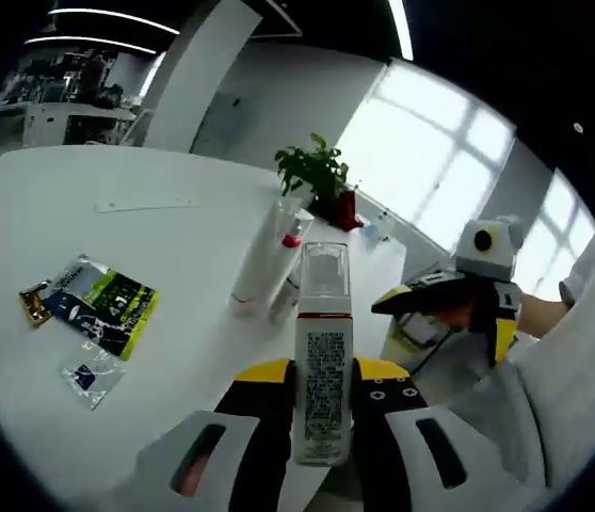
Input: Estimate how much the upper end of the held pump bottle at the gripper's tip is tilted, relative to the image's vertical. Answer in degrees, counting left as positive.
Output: -2
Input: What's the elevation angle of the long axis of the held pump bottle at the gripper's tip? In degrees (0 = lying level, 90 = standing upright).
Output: 38°.
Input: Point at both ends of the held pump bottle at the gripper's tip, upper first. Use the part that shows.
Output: x=325, y=241 and x=318, y=466
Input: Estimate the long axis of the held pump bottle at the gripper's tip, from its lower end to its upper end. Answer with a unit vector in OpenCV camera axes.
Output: [0.05, -0.93, 0.37]
